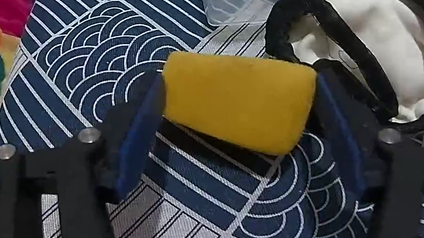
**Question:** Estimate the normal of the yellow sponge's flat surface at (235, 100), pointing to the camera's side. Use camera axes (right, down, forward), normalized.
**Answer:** [-0.34, 0.07, -0.94]

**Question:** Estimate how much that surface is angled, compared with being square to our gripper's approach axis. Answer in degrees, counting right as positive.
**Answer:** -18

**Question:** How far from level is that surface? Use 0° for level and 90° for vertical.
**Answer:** 40°

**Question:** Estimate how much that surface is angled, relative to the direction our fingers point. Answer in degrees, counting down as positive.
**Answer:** -33

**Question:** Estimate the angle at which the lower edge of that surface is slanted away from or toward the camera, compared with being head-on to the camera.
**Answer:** 1° away

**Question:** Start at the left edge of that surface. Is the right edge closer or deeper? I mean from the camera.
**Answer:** closer

